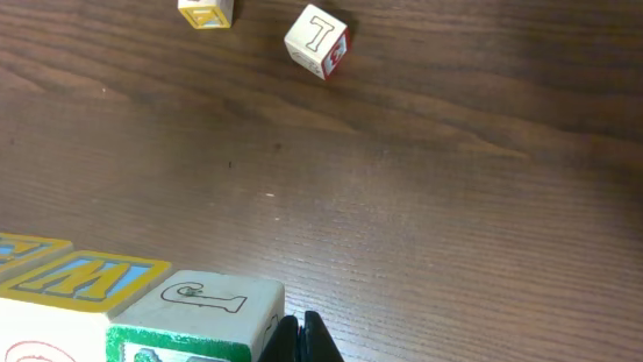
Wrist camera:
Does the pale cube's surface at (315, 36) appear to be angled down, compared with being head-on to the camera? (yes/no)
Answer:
No.
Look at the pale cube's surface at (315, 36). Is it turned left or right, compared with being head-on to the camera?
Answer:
Left.
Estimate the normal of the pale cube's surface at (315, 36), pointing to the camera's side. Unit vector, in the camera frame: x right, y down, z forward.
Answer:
(-0.15, -0.11, -0.98)
